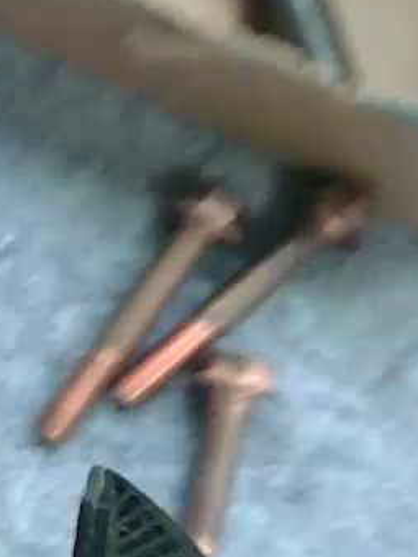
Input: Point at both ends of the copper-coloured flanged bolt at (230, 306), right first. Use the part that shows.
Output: (359, 200) and (116, 400)
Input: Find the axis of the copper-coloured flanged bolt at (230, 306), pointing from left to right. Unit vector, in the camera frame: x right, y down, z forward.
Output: x=0.74, y=-0.65, z=0.18
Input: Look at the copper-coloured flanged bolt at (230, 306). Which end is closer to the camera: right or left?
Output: left
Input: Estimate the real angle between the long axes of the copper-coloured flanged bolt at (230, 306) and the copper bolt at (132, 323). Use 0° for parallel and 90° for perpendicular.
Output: 14°
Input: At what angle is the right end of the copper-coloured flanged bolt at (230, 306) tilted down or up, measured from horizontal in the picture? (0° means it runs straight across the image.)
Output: up by 39°
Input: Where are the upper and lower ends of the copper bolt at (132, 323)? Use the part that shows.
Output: (227, 194) and (44, 442)
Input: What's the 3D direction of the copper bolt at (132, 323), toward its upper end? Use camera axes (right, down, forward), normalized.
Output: x=0.56, y=-0.81, z=0.16
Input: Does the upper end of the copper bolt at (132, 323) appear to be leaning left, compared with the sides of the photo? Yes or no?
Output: no
